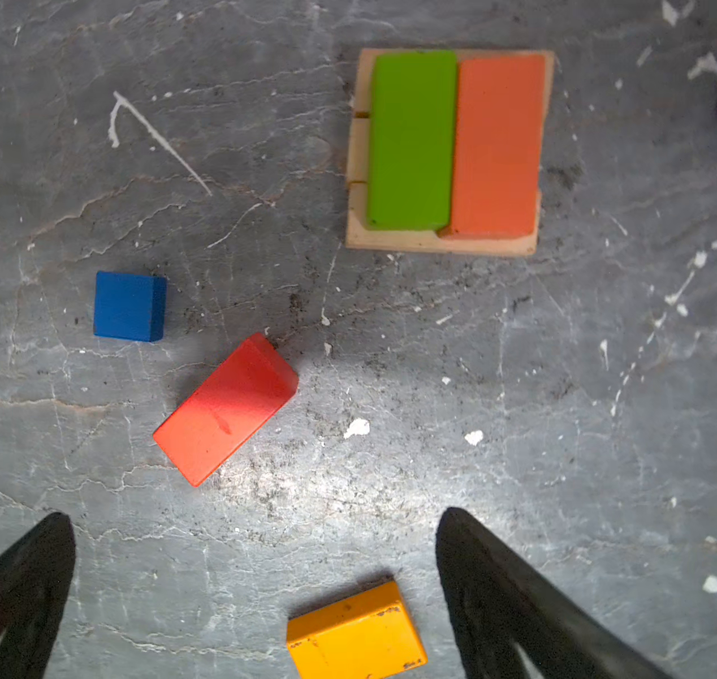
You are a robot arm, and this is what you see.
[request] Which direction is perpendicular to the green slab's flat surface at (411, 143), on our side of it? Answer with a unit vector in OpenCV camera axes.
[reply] (0.11, 0.10, -0.99)
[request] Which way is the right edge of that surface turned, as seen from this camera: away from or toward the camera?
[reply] away
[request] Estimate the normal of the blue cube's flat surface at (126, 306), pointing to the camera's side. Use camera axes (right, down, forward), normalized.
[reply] (0.12, 0.11, -0.99)
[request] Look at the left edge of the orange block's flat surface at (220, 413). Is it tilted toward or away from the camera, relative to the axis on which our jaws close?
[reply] away
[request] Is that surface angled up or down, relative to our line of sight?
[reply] down
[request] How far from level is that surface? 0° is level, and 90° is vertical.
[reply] 1°
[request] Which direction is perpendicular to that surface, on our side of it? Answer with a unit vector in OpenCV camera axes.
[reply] (0.09, 0.11, -0.99)
